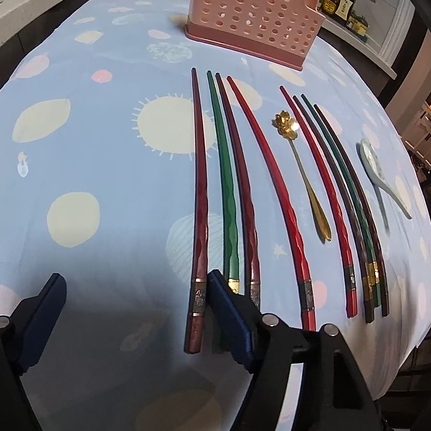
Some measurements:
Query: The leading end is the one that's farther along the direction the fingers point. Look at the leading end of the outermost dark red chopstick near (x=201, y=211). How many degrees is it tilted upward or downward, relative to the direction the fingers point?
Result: Up by 51 degrees
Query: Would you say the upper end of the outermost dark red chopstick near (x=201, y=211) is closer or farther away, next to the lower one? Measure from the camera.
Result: Farther away
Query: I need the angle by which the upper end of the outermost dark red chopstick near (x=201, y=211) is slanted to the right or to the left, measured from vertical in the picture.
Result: 0 degrees
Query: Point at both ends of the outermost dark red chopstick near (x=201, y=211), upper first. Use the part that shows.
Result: (x=193, y=67) and (x=191, y=354)
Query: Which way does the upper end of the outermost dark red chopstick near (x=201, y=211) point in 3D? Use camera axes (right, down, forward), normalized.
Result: x=-0.02, y=-0.91, z=0.41
